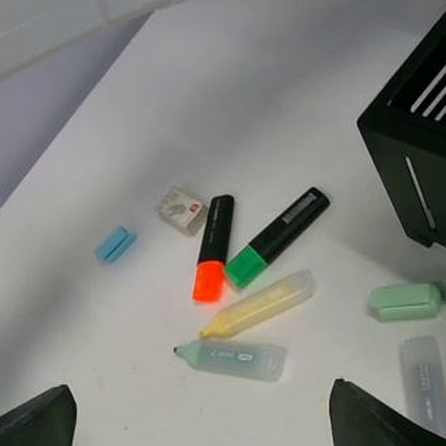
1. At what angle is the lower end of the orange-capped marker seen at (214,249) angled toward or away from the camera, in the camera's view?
28 degrees toward
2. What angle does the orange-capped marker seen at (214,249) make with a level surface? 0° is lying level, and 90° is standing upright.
0 degrees
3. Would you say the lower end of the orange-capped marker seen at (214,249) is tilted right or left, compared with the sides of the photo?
Left
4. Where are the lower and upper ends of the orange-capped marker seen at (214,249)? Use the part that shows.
(205,303) and (224,194)
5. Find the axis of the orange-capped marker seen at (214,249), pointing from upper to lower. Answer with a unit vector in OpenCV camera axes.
(-0.15, 0.85, -0.50)
